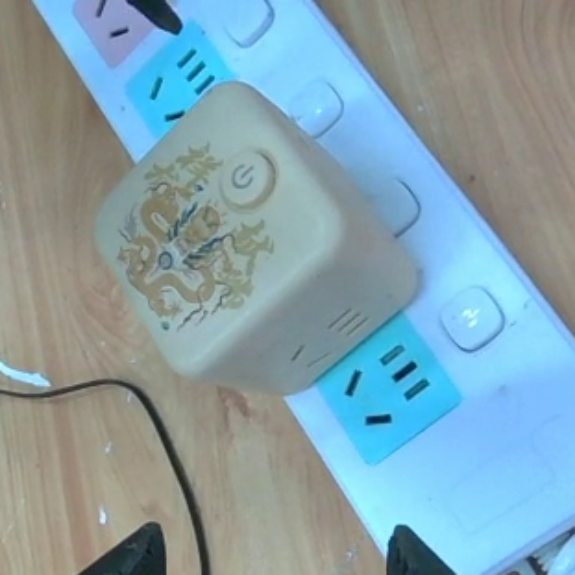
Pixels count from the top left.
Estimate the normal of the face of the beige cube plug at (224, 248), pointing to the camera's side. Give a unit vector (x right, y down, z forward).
[-0.43, -0.19, -0.88]

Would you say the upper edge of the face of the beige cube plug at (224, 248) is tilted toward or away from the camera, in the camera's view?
Away.

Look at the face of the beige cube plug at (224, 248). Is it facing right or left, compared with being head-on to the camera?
Left.

